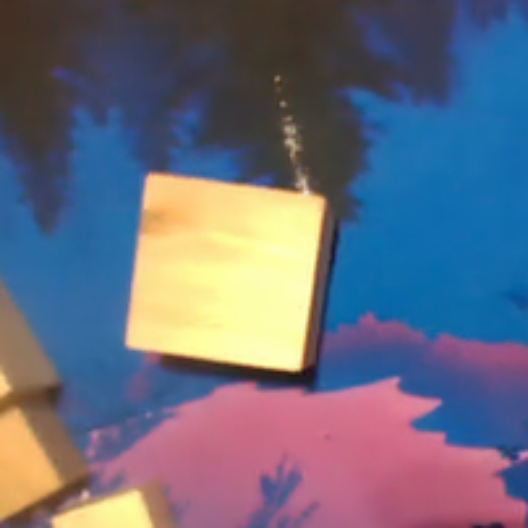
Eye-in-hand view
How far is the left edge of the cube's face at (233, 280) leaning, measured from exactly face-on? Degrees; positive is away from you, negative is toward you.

9

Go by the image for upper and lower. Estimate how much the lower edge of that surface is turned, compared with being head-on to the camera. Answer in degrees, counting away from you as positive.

-1

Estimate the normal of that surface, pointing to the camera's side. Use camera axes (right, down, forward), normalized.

x=-0.12, y=-0.03, z=-0.99

